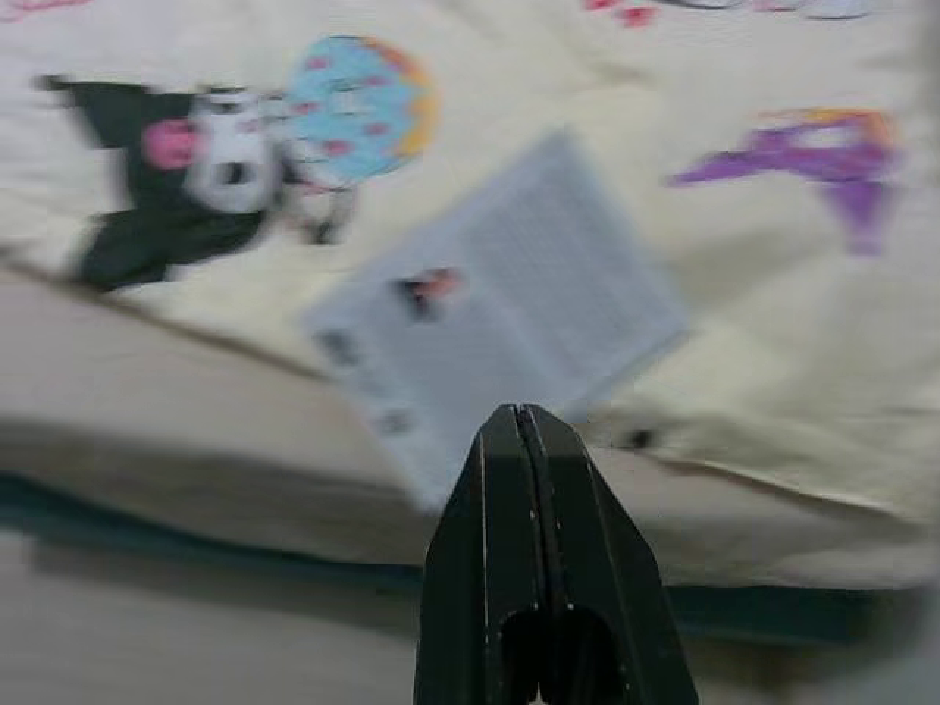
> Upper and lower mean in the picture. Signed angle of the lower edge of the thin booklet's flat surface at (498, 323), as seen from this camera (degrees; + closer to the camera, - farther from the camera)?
2
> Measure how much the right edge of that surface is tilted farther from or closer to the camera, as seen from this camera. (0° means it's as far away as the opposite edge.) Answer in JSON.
{"direction": "farther", "degrees": 4}
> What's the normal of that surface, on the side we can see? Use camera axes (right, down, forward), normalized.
(0.02, 0.00, -1.00)
